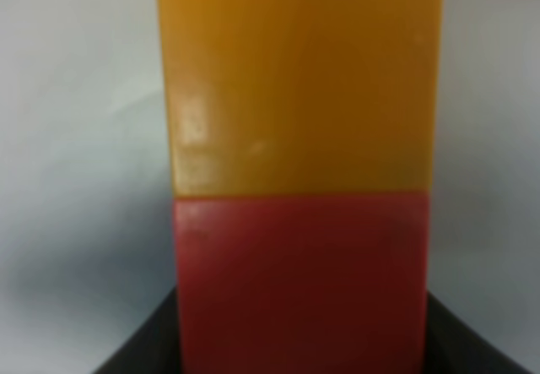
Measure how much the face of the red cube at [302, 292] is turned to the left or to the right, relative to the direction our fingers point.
0°

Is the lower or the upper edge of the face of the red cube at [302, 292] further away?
lower

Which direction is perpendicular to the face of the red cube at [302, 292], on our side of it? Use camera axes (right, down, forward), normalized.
x=0.03, y=0.31, z=-0.95

